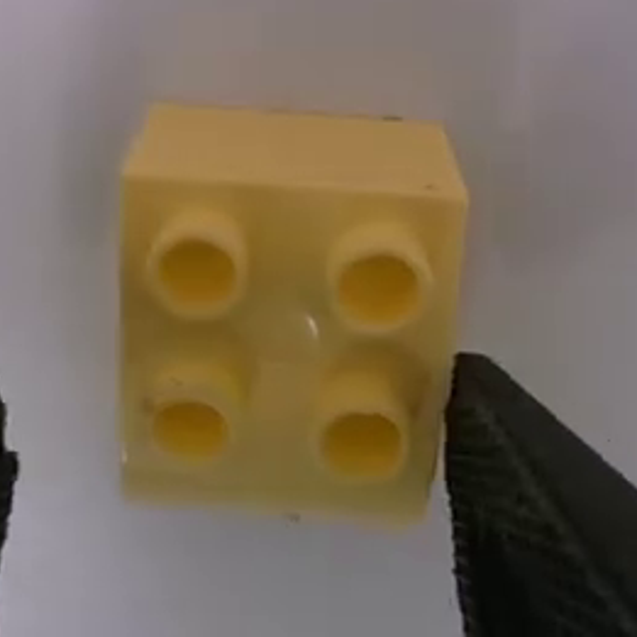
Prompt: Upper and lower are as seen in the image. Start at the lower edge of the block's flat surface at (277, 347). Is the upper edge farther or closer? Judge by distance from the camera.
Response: Closer

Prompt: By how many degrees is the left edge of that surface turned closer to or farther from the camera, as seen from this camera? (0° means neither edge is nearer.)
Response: 0 degrees

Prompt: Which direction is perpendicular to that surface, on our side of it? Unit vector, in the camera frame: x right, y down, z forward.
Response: (0.05, 0.42, -0.91)

